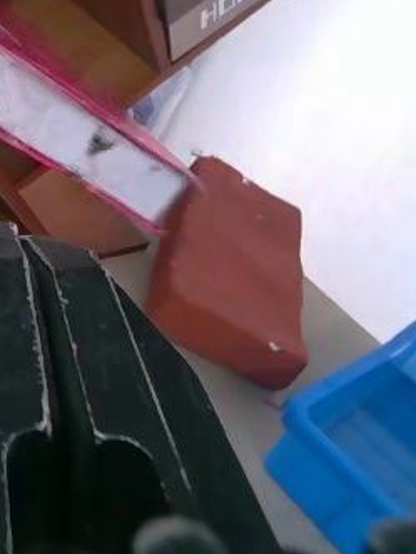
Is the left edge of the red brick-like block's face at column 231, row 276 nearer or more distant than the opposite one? nearer
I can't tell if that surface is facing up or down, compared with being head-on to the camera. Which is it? up
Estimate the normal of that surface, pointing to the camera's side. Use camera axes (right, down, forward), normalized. x=0.54, y=-0.67, z=-0.50
